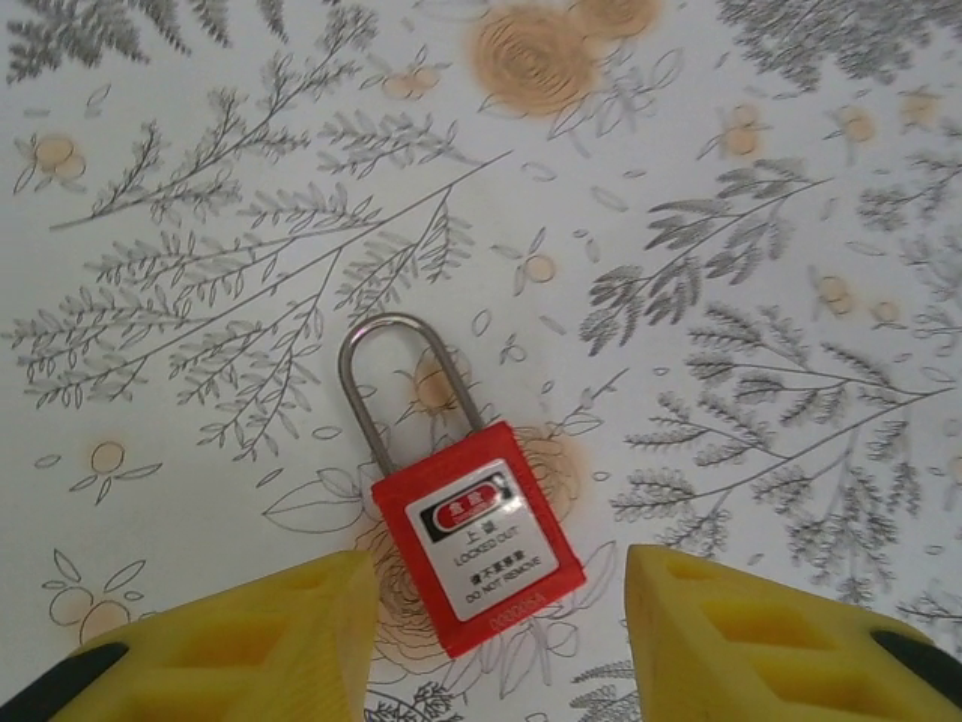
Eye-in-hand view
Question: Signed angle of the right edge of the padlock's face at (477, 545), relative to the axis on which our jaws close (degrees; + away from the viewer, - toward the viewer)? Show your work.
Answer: Normal (right, down, forward): x=0.11, y=-0.24, z=-0.96
Line between the fingertips: x=1.00, y=-0.02, z=-0.02
Result: 8

